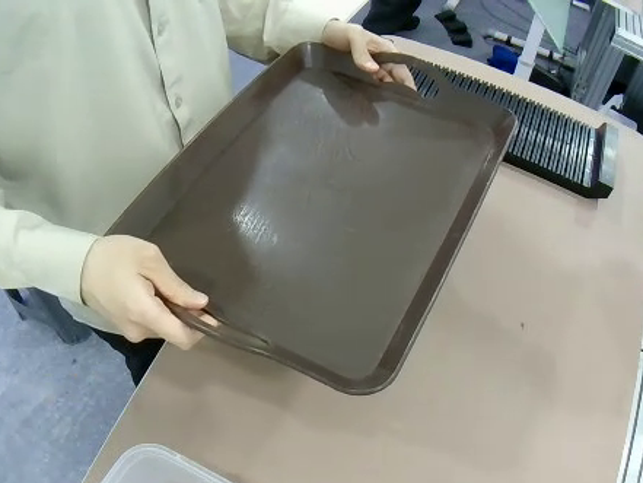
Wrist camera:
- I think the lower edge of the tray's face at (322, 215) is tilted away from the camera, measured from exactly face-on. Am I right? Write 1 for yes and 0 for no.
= 0
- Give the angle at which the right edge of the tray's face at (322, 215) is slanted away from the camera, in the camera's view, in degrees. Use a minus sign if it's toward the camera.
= -4
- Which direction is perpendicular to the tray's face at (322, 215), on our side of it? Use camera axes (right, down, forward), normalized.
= (-0.05, -0.58, -0.81)
